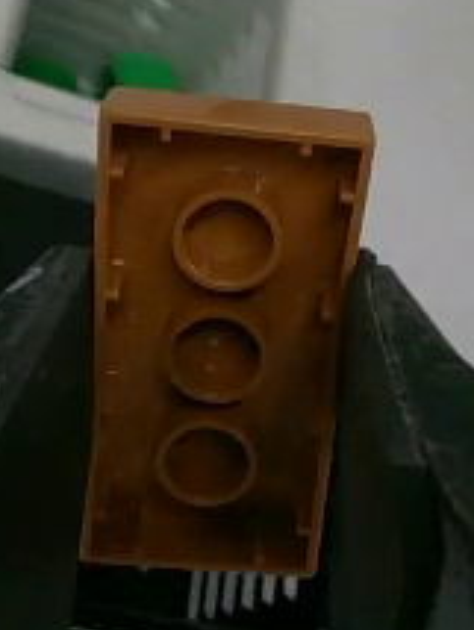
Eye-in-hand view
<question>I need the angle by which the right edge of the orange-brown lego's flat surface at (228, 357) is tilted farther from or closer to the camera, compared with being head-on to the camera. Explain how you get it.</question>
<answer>Normal (right, down, forward): [0.01, 0.41, -0.91]
Result: 0°.</answer>
